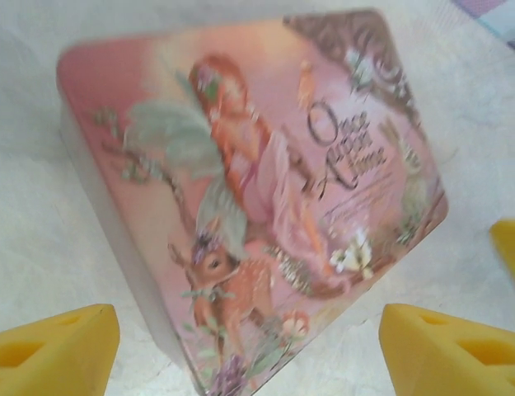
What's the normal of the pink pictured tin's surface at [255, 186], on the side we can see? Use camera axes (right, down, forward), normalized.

(0.55, -0.12, -0.83)

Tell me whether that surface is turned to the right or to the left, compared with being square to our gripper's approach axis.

Right.

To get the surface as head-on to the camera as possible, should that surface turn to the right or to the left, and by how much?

Turn it left by 33 degrees.

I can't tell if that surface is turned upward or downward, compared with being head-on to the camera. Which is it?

Up.

